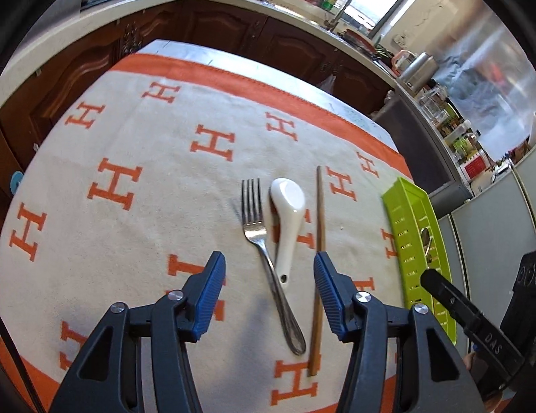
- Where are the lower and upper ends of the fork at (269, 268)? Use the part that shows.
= (300, 354) and (241, 180)
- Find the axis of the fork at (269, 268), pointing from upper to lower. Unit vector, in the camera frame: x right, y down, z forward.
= (0.32, 0.89, -0.33)
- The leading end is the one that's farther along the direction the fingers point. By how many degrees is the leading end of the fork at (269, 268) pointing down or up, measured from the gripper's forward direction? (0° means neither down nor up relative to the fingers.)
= 54 degrees up
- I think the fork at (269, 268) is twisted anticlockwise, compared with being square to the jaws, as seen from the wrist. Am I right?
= Yes
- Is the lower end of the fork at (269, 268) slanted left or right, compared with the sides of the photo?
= Right
